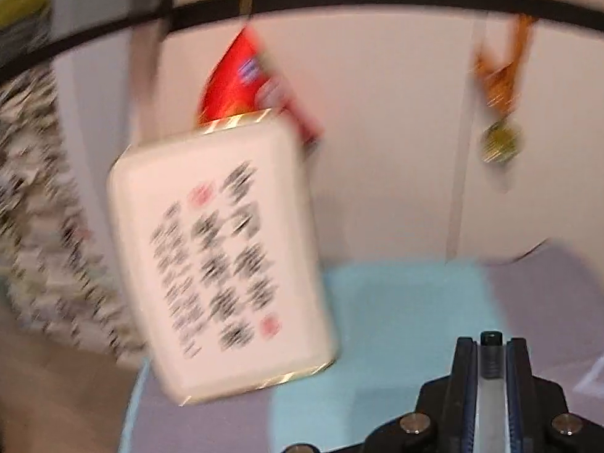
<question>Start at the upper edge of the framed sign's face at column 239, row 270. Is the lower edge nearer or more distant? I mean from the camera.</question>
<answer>More distant.</answer>
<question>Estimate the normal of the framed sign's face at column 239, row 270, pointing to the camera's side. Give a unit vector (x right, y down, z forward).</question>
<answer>(0.04, 0.10, -0.99)</answer>
